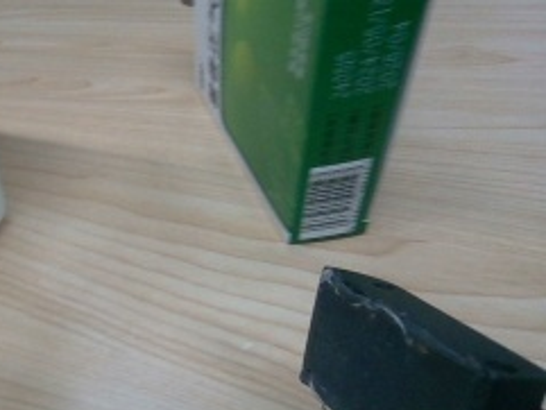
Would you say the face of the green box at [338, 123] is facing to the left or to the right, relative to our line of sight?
right
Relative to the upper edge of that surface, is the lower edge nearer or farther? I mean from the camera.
farther
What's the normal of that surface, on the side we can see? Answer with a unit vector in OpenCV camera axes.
x=0.30, y=0.60, z=-0.74
